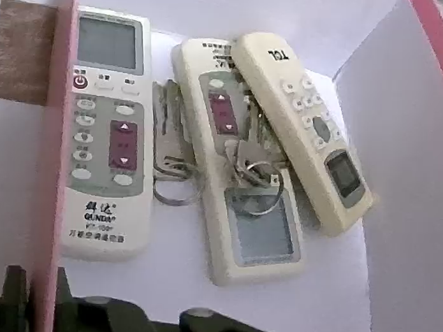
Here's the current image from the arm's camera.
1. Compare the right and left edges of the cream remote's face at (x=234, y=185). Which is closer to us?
Left.
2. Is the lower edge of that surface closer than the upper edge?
Yes.
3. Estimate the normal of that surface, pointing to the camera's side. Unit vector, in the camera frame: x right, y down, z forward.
[0.42, -0.41, -0.81]
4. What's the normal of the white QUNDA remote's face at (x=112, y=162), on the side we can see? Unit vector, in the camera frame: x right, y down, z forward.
[0.46, -0.42, -0.78]
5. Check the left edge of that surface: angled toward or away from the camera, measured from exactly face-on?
Toward.
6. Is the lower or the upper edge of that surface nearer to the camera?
Lower.
